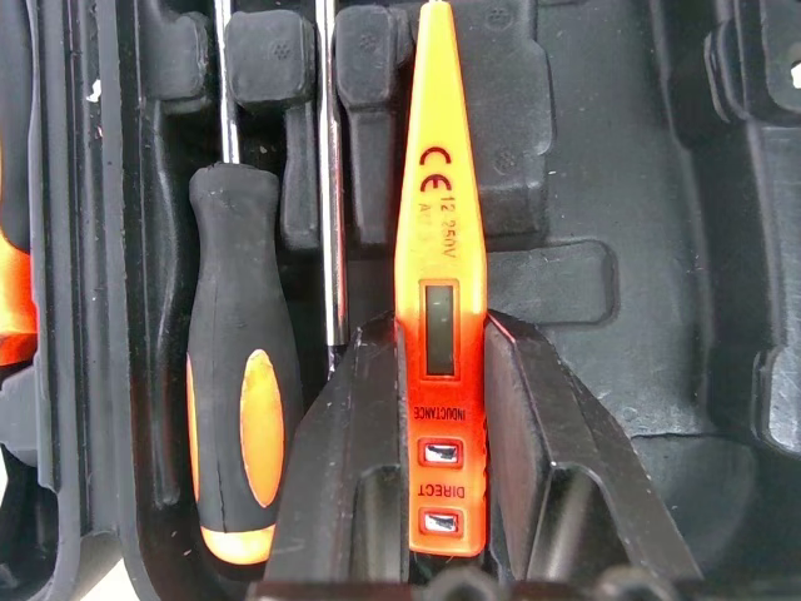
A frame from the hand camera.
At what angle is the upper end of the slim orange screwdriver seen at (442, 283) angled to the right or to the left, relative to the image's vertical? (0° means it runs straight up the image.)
Left by 2°

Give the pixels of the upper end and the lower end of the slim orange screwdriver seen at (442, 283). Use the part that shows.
(433, 0) and (449, 556)

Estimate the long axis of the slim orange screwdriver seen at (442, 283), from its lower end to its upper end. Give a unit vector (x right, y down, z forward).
(-0.03, -1.00, -0.02)

